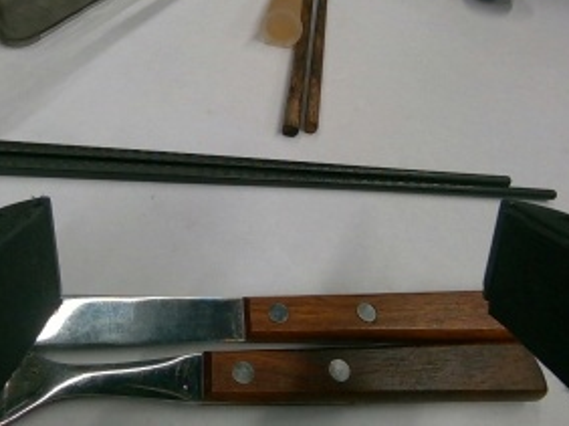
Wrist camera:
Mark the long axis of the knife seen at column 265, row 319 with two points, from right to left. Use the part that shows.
column 508, row 317 and column 39, row 320
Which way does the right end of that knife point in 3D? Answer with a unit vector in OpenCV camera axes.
[0.99, 0.00, 0.15]
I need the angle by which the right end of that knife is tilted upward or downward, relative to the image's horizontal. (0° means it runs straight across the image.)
0°.
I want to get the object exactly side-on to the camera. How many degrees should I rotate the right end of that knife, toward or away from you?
Turn it toward me by 8°.
